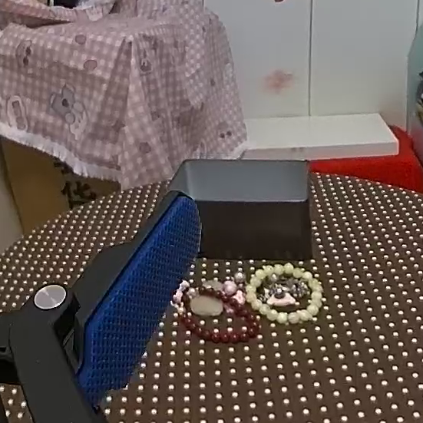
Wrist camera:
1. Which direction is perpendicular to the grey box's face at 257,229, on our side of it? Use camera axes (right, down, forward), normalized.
[-0.20, 0.51, -0.84]
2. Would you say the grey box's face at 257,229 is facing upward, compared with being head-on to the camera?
no
